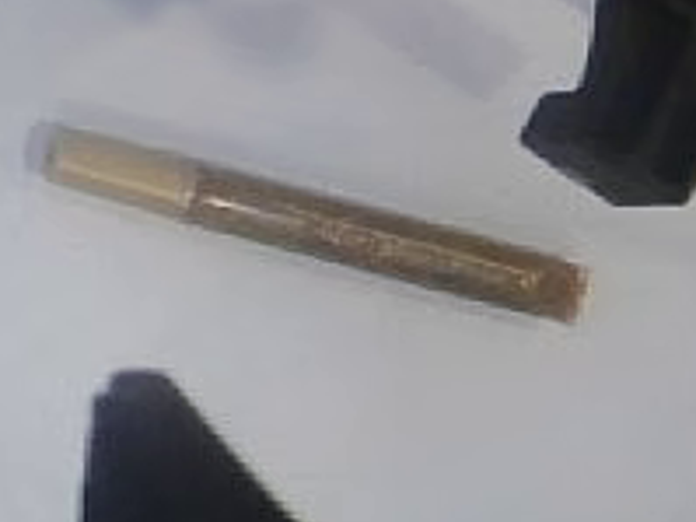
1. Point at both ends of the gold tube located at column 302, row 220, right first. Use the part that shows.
column 583, row 297 and column 45, row 150
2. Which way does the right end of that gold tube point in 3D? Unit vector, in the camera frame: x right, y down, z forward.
(0.89, 0.23, 0.39)
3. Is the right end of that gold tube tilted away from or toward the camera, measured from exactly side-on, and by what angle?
away by 22°
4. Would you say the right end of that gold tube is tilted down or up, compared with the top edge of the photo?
down
